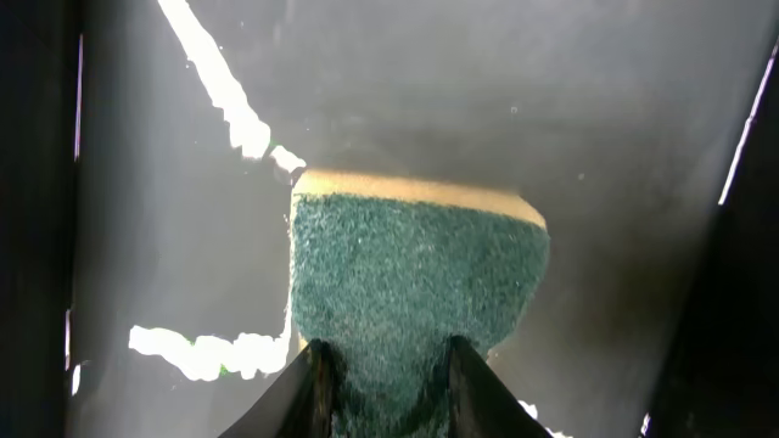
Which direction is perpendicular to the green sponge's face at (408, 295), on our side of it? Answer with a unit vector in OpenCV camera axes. x=-0.01, y=0.18, z=-0.98
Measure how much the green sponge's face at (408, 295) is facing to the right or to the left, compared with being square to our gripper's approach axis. 1 degree left
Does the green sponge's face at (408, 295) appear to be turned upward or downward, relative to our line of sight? down
